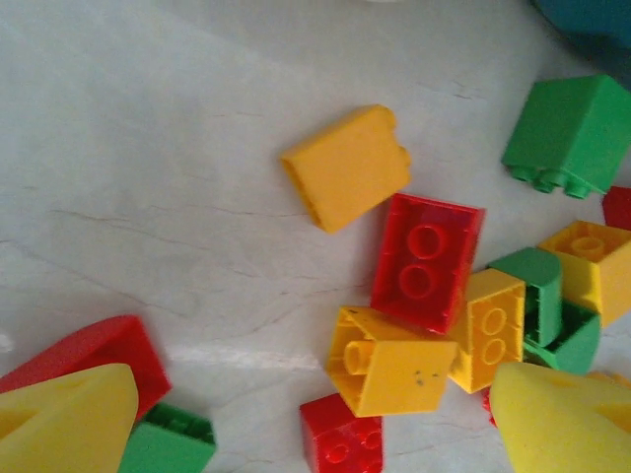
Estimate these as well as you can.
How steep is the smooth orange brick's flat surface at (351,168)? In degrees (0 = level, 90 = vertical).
1°
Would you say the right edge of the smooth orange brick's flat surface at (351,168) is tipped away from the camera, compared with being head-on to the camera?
yes
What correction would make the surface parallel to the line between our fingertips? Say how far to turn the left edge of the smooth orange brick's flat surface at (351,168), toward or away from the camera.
turn it 20° away from the camera
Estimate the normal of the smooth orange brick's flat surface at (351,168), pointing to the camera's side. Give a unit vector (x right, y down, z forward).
[0.36, 0.24, -0.90]
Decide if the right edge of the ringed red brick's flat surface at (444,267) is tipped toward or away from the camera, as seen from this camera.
toward the camera
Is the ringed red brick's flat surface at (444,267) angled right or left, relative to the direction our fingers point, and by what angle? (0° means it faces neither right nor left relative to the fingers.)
38° left
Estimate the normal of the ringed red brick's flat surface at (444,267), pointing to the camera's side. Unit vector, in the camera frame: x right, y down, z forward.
[-0.56, -0.01, -0.83]
